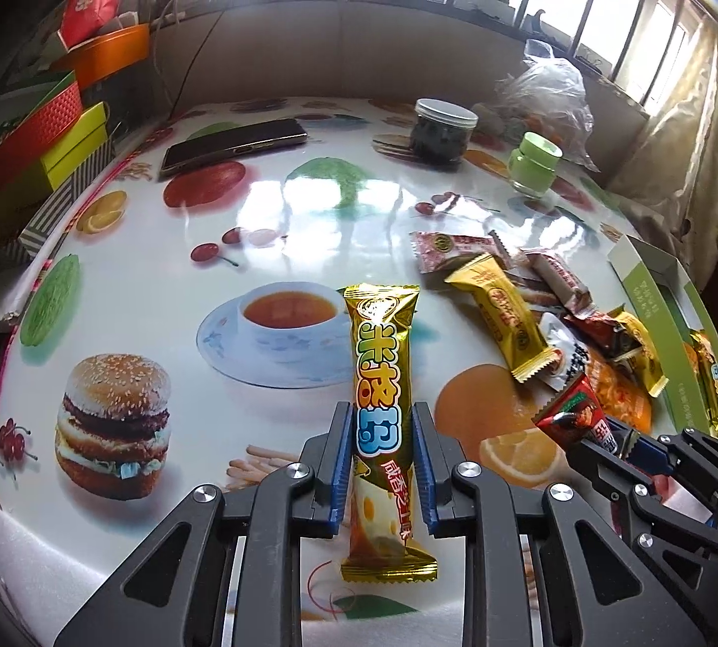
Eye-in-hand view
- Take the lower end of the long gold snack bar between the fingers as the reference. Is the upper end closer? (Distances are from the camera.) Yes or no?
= no
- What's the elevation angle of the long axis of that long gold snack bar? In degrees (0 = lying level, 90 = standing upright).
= 5 degrees
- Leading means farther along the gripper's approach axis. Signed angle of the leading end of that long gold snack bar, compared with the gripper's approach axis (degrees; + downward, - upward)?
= -48
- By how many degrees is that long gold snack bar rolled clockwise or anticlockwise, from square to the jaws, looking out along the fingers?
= 0 degrees
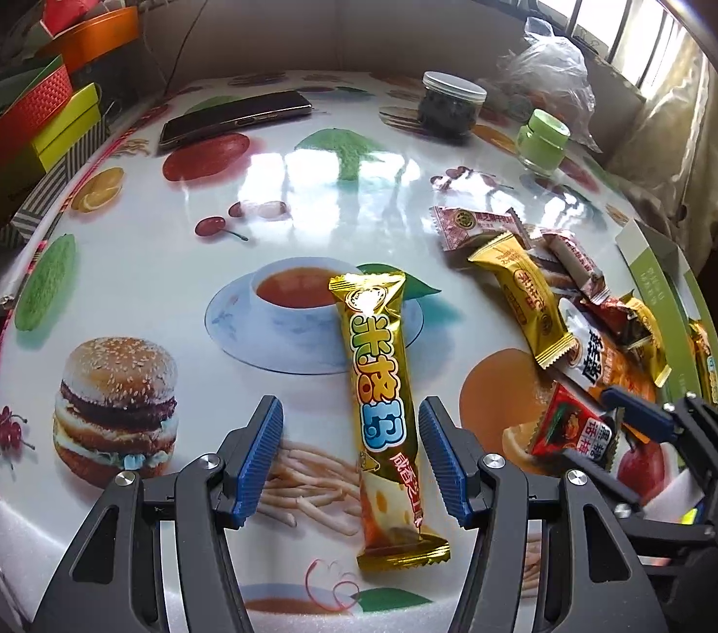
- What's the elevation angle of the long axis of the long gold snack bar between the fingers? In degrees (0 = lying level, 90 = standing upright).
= 6 degrees
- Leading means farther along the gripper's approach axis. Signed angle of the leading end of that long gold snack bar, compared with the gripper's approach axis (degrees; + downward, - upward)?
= -54
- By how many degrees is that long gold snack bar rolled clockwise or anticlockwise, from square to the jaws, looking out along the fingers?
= anticlockwise by 6 degrees
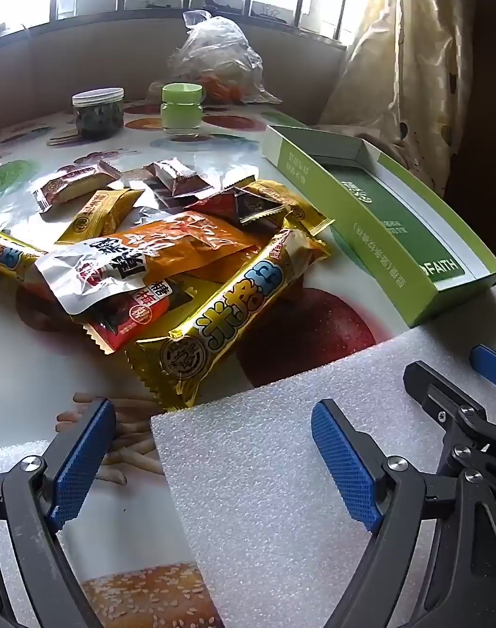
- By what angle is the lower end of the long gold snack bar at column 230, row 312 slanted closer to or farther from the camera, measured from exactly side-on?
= closer to the camera by 30 degrees
